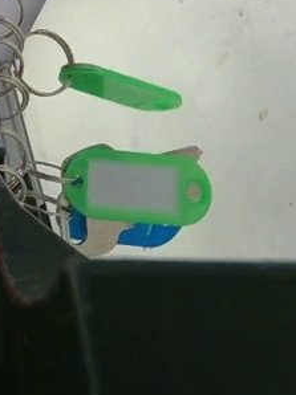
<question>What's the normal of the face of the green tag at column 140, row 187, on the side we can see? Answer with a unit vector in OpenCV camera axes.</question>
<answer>(0.38, -0.02, -0.92)</answer>
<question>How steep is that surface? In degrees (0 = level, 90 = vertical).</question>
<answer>75 degrees</answer>
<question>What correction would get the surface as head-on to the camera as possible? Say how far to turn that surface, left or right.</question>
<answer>turn it 22 degrees left</answer>
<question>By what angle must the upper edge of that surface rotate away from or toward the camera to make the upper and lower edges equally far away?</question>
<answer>turn it 2 degrees toward the camera</answer>
